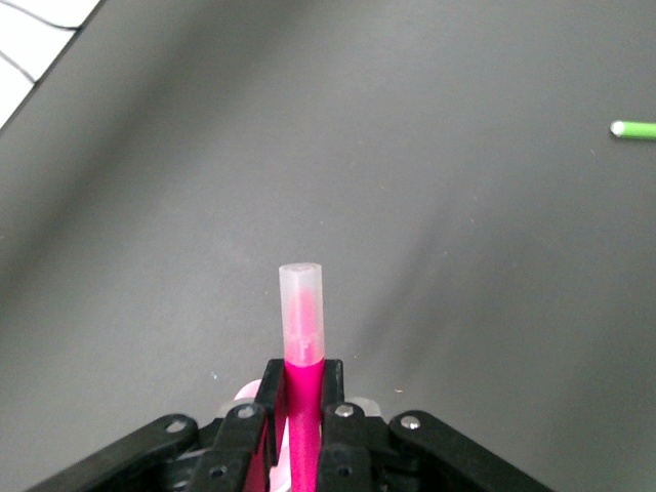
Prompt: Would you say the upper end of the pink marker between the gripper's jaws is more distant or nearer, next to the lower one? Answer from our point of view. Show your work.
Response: Ends: upper (302, 263); lower (305, 491)
Axis, lower to upper (right, down, forward): x=0.00, y=-0.98, z=-0.18
Result: nearer

